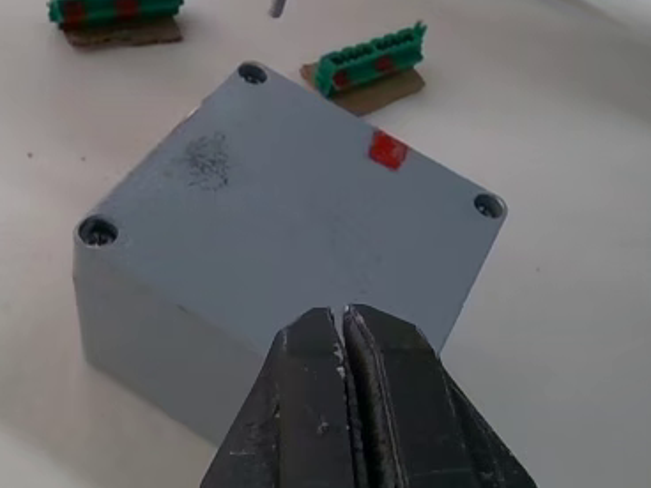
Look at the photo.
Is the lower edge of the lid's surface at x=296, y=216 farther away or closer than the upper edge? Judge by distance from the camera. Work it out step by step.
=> Normal (right, down, forward): x=0.28, y=-0.57, z=-0.77
Result: closer
